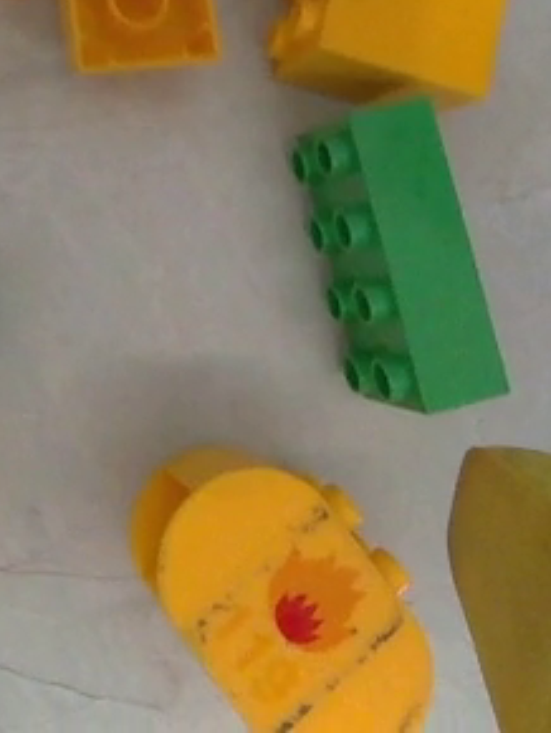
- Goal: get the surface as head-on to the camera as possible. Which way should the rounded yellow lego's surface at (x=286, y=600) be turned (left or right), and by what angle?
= Turn it 18° left.
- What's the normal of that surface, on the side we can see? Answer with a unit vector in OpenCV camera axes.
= (0.30, 0.04, -0.95)
